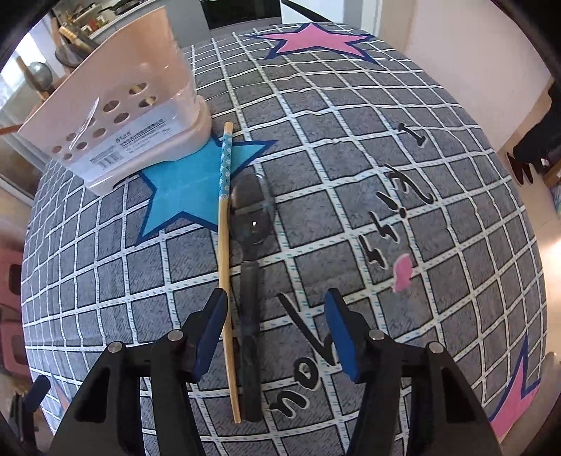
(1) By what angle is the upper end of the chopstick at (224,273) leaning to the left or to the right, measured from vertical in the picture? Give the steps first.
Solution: Ends: upper (228,122); lower (238,423)
Result: 2° to the left
